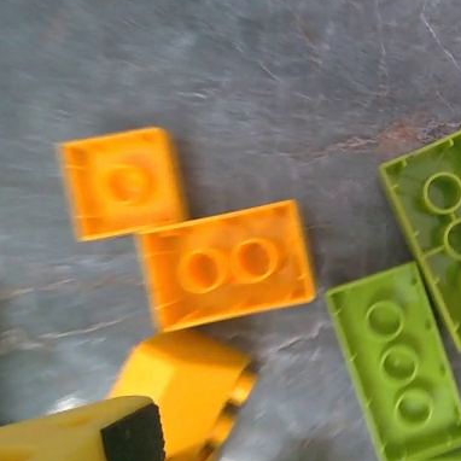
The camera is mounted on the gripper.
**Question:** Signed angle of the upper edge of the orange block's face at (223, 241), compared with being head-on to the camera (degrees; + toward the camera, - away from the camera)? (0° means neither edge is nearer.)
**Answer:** -1

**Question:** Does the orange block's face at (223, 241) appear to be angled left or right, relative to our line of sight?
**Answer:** left

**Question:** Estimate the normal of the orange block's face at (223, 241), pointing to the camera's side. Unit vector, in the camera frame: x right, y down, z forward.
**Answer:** [-0.22, -0.04, -0.98]

